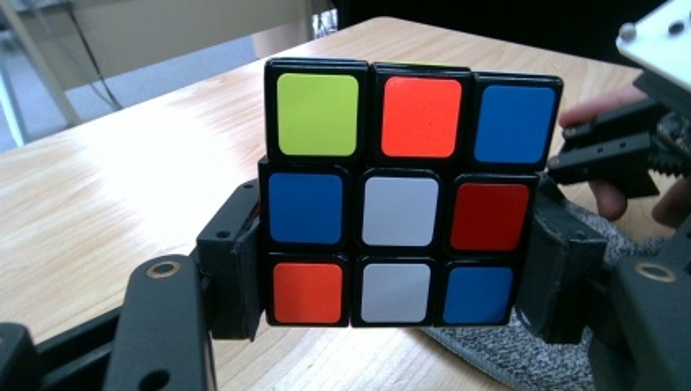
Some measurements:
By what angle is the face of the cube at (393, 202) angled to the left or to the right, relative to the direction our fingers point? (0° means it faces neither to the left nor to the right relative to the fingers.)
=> 1° to the left
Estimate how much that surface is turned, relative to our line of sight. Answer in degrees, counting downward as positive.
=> 16
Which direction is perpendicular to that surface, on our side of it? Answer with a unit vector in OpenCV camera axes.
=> [-0.01, 0.26, -0.97]
